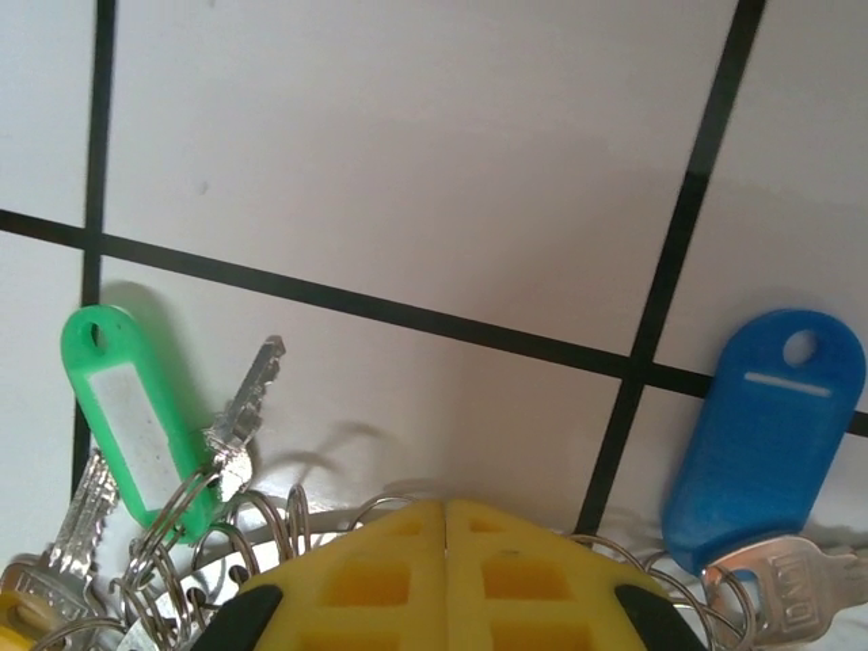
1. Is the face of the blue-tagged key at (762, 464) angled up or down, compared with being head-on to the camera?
Down
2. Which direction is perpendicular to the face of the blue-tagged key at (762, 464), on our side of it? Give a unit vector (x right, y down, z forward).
[-0.18, 0.23, -0.96]
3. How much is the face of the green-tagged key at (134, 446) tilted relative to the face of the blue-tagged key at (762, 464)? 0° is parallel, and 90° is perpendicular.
10°
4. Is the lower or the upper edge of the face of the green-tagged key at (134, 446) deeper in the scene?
The lower edge
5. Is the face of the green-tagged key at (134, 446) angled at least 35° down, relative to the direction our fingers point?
No
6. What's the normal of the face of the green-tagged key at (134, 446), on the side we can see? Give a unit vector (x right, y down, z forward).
[-0.02, 0.17, -0.98]
